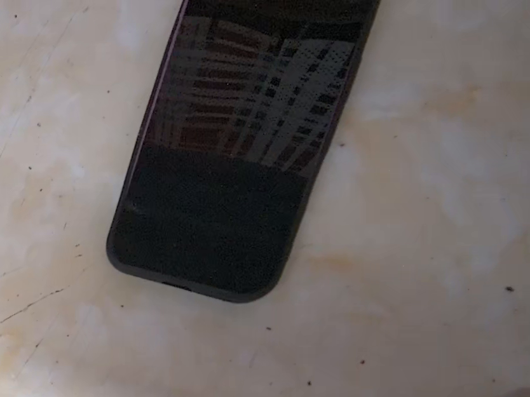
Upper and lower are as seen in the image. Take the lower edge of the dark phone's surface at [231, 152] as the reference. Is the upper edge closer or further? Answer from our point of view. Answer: further
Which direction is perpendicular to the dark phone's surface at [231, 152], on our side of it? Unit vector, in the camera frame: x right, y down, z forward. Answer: [0.22, -0.33, -0.92]
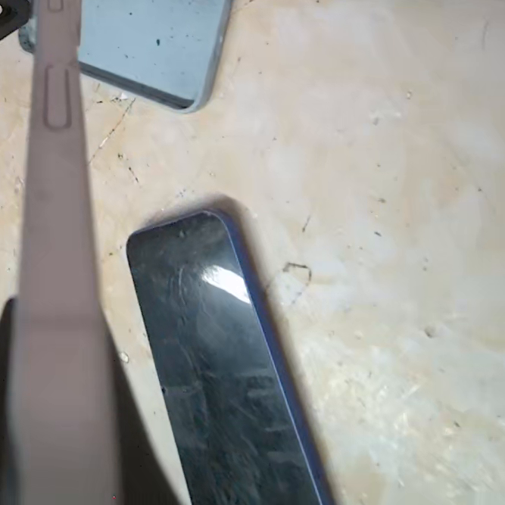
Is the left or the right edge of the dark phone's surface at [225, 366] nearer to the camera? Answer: the right edge
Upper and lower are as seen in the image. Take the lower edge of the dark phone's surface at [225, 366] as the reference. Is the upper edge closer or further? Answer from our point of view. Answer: closer
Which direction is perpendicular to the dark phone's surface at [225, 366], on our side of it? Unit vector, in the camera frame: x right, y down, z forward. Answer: [-0.50, 0.18, -0.85]
